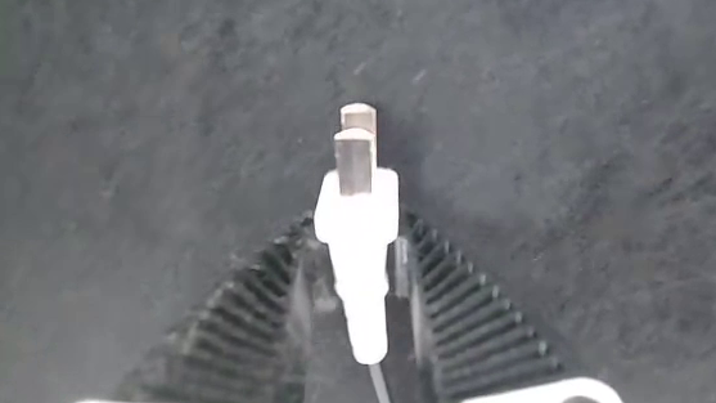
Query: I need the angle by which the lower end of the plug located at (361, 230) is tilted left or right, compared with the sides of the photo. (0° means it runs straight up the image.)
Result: 3 deg right
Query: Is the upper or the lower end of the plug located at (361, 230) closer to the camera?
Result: upper
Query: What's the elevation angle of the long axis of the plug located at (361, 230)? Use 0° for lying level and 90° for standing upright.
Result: 3 deg
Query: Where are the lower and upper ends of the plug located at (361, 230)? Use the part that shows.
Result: (367, 365) and (354, 103)
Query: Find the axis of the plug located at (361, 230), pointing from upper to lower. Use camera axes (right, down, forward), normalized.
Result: (0.05, 0.91, 0.41)
